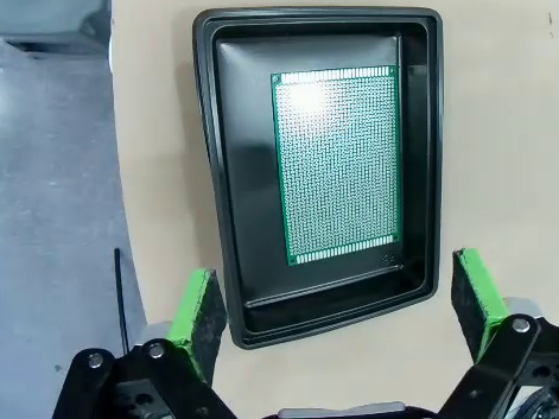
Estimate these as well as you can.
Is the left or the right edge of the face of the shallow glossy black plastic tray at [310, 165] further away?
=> The right edge.
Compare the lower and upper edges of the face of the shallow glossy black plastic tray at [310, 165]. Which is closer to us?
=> The upper edge.
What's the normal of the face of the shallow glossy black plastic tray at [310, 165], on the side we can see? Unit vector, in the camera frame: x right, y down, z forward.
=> x=0.26, y=0.33, z=-0.91
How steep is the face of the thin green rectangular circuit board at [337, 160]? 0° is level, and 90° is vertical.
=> 0°.
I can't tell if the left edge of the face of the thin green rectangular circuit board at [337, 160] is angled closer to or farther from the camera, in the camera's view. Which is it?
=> Closer to the camera.
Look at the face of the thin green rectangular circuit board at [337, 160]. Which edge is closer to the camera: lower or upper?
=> The upper edge.
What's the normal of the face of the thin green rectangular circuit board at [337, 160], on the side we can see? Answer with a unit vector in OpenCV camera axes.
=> x=0.25, y=0.33, z=-0.91
